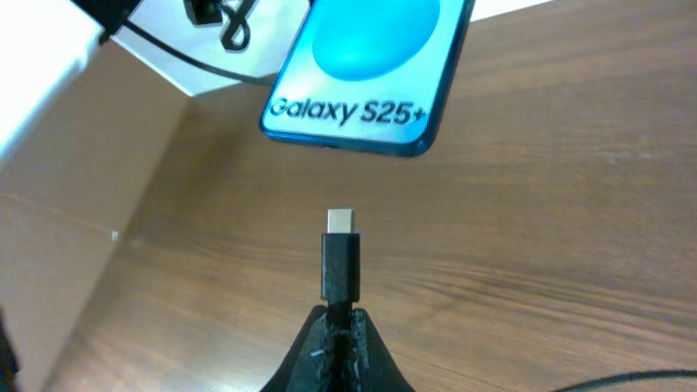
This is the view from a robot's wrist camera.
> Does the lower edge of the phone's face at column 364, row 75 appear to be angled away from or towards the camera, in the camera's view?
Towards
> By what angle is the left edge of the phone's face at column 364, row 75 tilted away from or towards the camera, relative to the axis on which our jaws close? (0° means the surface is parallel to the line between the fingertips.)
Away by 24 degrees
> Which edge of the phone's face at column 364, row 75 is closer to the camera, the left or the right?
Right
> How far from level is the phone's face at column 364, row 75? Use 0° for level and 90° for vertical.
11 degrees
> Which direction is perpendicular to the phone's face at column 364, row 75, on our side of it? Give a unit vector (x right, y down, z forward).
[-0.40, -0.34, -0.85]
